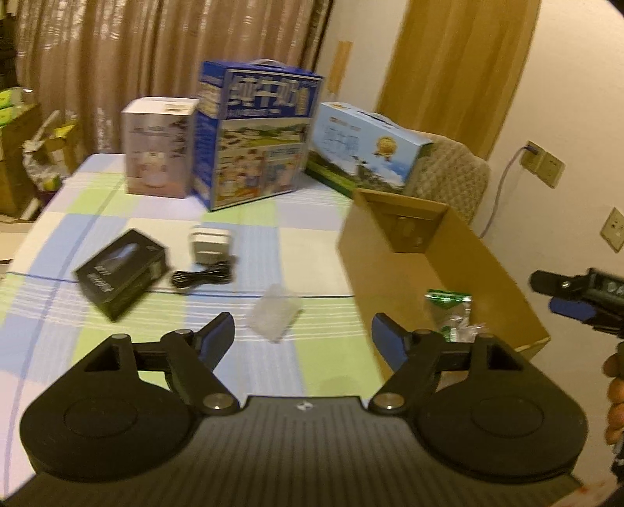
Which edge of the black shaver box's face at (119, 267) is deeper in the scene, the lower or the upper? Upper.
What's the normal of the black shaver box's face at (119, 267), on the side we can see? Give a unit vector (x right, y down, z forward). (0.28, -0.72, -0.64)
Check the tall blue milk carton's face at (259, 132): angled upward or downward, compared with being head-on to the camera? Down.
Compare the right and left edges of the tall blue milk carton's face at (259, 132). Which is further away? Right.
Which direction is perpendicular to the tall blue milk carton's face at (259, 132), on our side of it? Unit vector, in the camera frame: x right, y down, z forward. (0.66, 0.59, -0.46)
